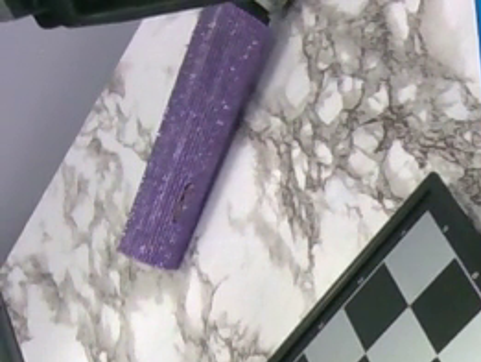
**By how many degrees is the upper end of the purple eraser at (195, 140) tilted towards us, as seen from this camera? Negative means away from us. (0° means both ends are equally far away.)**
0

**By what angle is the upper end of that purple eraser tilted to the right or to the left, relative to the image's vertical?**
21° right.

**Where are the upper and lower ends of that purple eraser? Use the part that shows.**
(244, 9) and (148, 264)

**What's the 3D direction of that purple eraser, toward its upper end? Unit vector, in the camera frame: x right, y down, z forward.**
(0.40, -0.92, -0.02)

